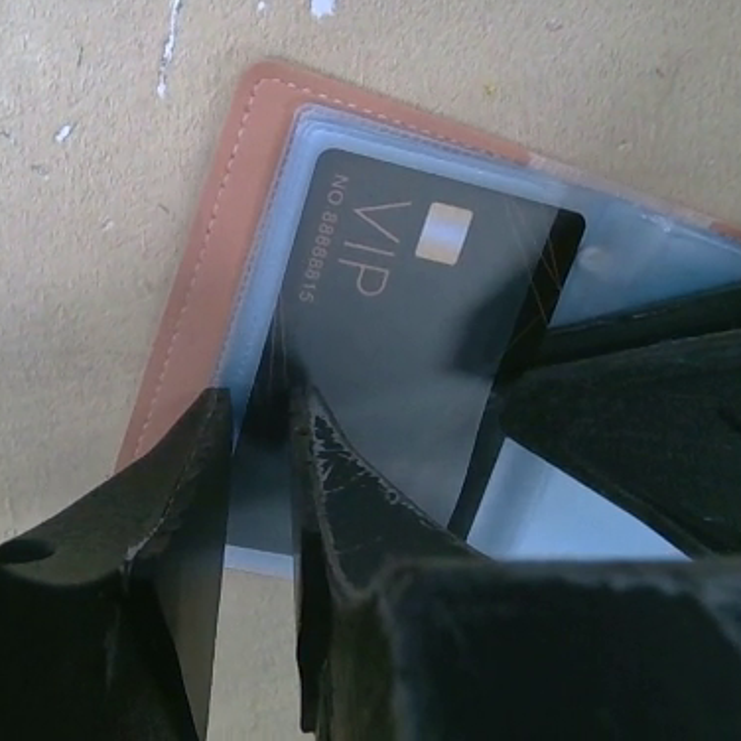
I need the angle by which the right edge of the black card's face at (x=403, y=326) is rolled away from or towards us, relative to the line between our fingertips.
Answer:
5 degrees away
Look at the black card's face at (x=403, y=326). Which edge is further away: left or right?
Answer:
right
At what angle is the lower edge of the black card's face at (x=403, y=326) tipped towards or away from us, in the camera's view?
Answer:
20 degrees away
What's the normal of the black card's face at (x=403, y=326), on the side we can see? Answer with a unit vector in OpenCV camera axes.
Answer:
[0.17, 0.38, -0.91]
